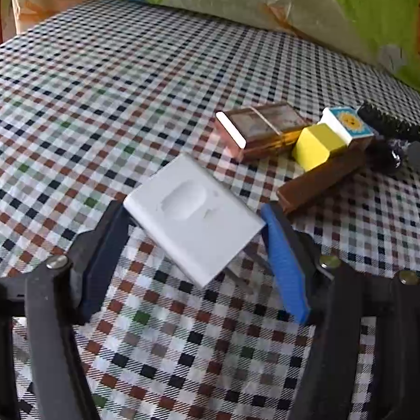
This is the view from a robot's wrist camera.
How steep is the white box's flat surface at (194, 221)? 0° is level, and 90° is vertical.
17°.

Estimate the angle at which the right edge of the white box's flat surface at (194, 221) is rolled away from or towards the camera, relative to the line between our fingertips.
Away from the camera by 2°.

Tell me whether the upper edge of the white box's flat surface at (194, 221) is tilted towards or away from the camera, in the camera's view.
Away from the camera.

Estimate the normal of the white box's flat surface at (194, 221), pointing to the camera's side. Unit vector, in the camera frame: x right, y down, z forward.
x=0.10, y=-0.28, z=-0.95

